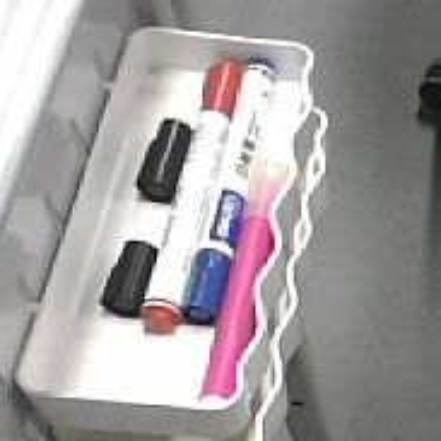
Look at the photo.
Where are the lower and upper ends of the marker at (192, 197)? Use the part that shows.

(154, 333) and (230, 60)

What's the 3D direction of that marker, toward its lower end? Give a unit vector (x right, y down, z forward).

(-0.21, 0.78, -0.59)

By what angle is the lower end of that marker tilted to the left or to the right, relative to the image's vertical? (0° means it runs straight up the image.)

16° to the left

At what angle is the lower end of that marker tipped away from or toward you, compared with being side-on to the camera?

37° toward me

